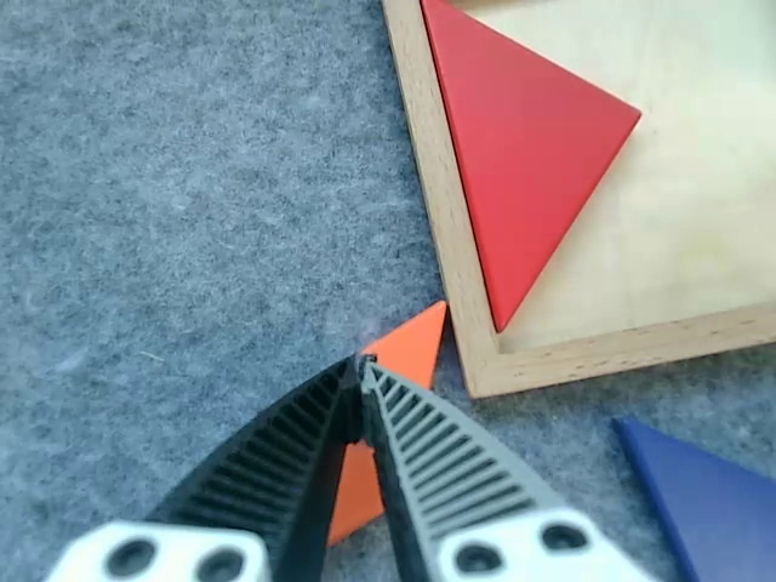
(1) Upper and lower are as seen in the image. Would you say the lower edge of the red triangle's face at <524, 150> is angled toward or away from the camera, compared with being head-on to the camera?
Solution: toward
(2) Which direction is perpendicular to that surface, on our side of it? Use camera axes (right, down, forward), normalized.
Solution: (-0.07, -0.18, -0.98)
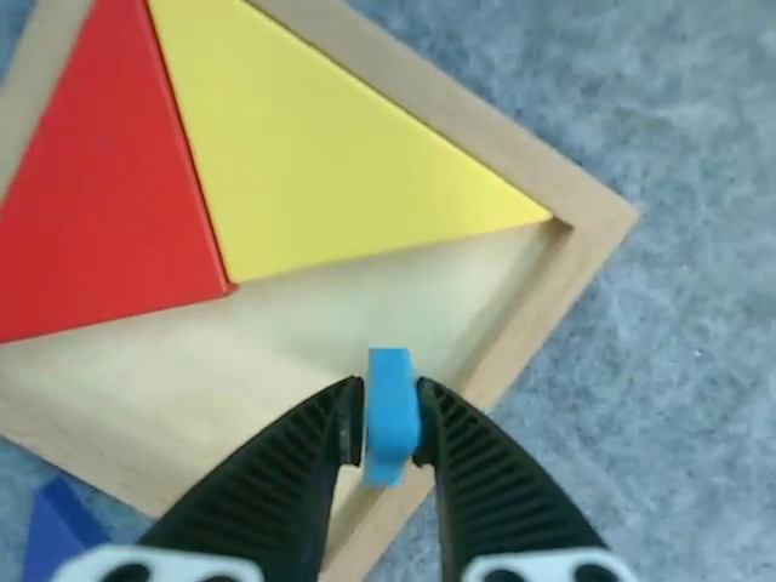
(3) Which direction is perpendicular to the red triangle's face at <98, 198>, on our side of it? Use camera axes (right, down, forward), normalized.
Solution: (-0.05, 0.23, -0.97)
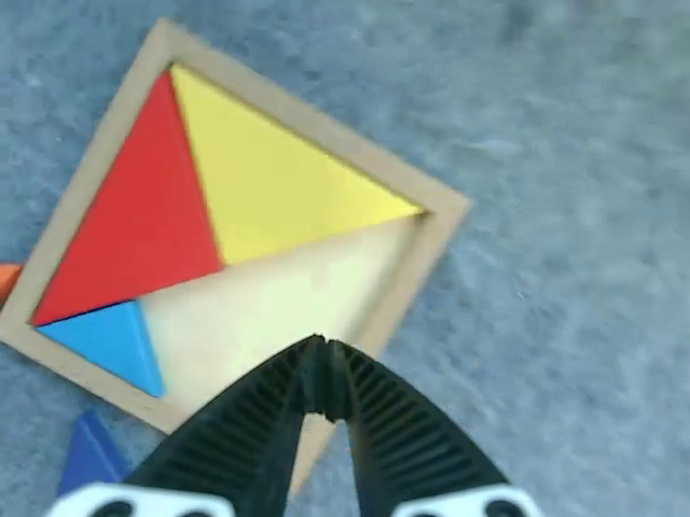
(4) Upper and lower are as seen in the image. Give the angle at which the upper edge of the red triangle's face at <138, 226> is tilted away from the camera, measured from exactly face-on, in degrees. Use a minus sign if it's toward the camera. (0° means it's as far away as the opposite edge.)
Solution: 0
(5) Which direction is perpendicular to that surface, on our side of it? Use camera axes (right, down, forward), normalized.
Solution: (-0.03, 0.06, -1.00)
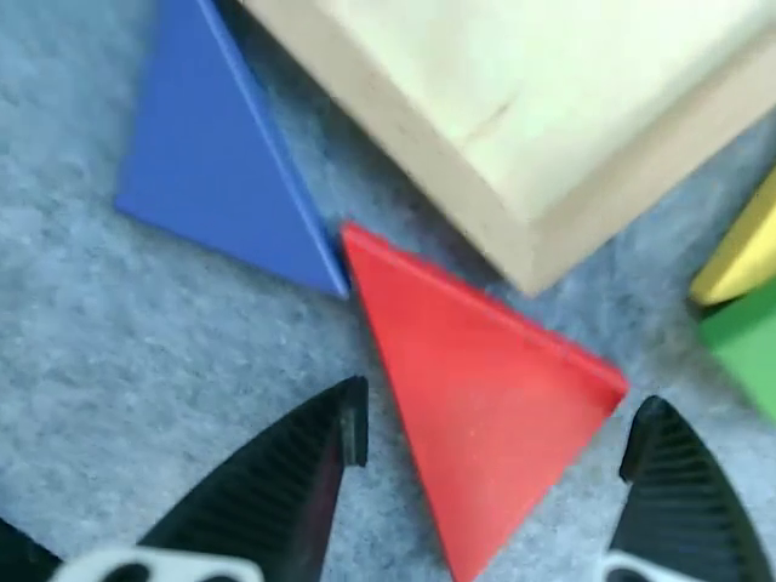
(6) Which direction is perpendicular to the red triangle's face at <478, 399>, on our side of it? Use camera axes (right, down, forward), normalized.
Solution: (-0.04, 0.34, -0.94)
